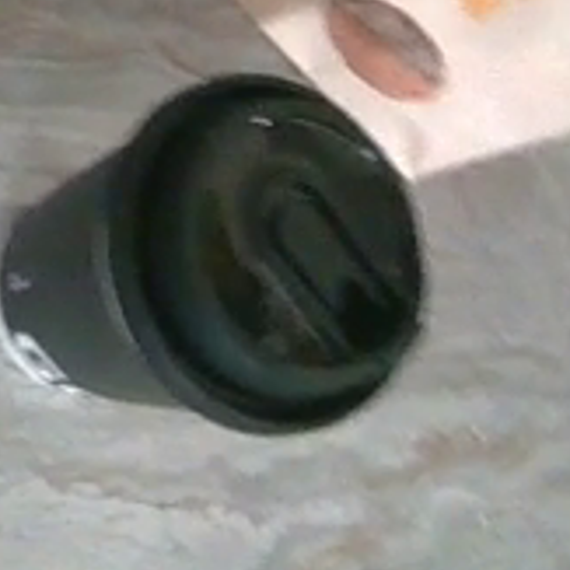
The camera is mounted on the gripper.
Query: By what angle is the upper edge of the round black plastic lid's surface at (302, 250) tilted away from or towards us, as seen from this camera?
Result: away by 14 degrees
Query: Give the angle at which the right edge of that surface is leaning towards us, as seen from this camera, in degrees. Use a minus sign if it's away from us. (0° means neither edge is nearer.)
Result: -35
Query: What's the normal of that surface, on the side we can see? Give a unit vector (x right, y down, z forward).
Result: [0.55, -0.17, -0.82]
